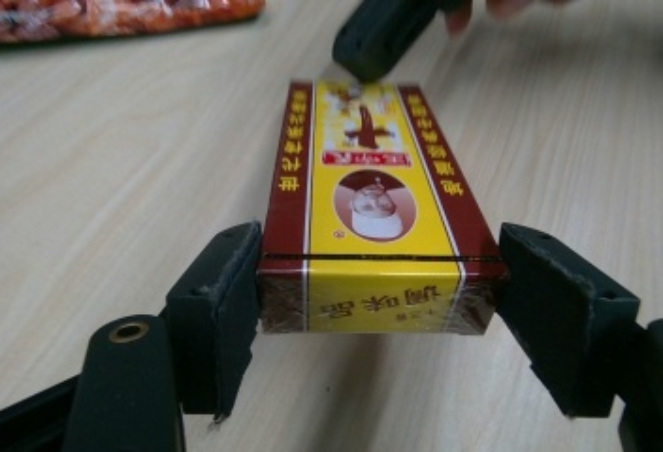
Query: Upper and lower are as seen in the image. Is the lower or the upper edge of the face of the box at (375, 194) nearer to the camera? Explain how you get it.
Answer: Normal (right, down, forward): x=0.03, y=-0.77, z=-0.64
Result: lower
